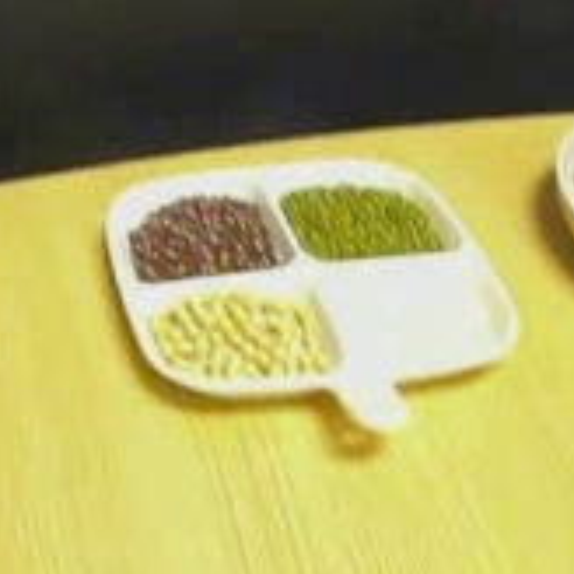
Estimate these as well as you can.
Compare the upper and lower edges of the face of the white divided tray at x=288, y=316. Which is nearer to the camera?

Lower

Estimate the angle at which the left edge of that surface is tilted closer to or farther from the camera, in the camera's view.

Closer by 1 degree

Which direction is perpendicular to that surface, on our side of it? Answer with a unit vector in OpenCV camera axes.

(0.00, -0.79, -0.61)

